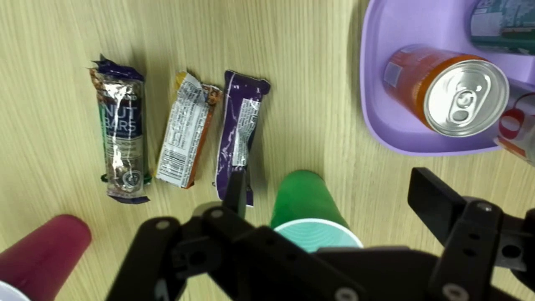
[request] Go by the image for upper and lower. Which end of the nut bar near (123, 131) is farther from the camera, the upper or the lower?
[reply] lower
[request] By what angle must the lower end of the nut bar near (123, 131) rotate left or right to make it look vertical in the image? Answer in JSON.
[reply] {"turn": "left", "degrees": 5}
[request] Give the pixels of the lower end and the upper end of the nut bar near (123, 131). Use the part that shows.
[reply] (130, 205) and (117, 54)
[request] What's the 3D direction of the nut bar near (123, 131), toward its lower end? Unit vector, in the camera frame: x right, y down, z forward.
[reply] [-0.10, 0.91, 0.40]
